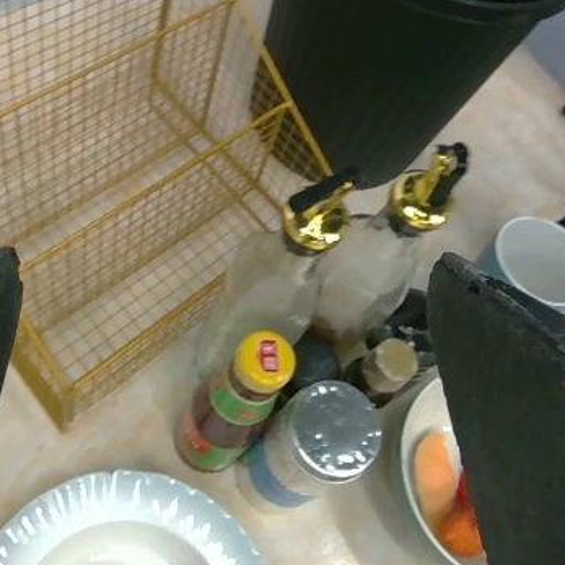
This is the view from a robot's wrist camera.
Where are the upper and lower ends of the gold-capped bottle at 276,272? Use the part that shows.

354,171 and 197,375

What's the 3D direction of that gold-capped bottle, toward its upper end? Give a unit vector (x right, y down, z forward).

(0.38, -0.47, -0.79)

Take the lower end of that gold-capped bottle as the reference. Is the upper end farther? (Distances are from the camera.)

No

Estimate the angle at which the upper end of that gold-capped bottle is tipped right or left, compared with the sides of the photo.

Right by 38°

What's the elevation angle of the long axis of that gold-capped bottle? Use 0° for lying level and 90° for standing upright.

81°

